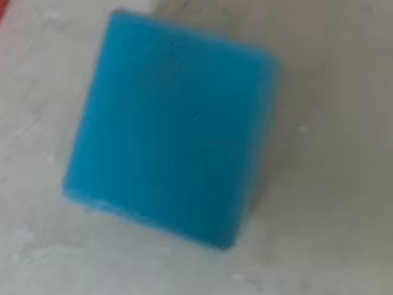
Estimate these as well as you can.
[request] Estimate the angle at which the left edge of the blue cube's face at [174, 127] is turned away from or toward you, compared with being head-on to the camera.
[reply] 7 degrees away
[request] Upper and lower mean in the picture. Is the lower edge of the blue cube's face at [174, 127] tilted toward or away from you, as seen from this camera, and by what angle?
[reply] 1 degree away
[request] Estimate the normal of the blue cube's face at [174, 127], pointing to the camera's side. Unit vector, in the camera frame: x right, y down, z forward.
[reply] x=-0.09, y=0.03, z=-1.00
